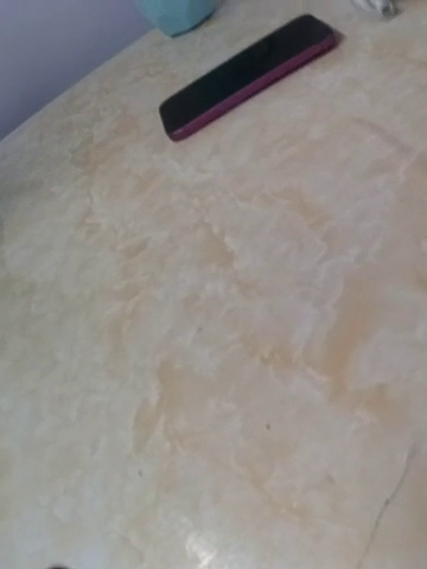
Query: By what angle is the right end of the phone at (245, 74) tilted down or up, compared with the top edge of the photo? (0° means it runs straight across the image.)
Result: 33 deg up
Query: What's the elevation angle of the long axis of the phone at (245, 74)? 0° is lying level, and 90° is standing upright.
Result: 1 deg
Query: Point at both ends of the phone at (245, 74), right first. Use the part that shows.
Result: (329, 21) and (164, 129)
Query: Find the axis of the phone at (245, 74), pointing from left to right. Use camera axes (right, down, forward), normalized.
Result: x=0.81, y=-0.57, z=-0.14
